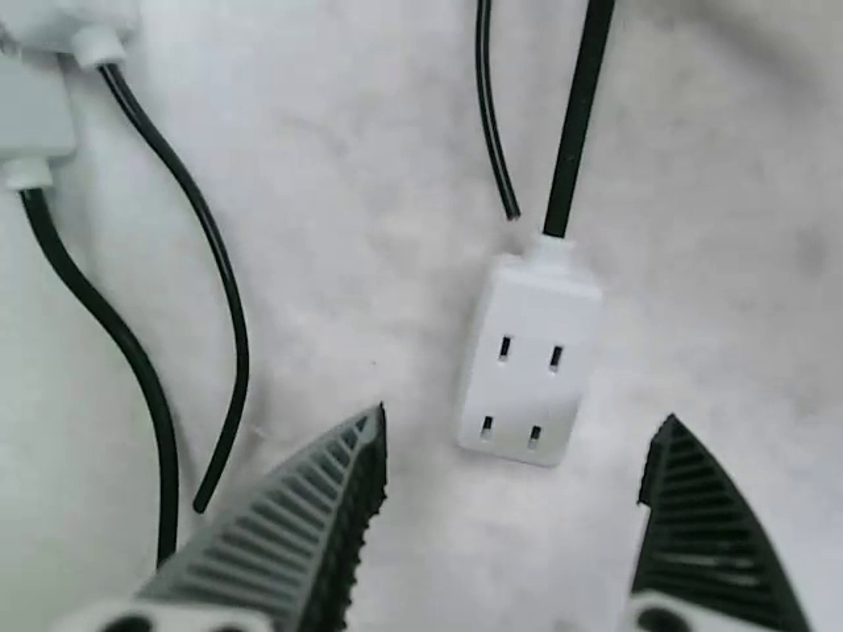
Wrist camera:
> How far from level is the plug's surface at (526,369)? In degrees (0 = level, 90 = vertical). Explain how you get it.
Normal (right, down, forward): [-0.14, 0.27, -0.95]
Up: [-0.14, 0.28, -0.95]
Result: 1 degree.
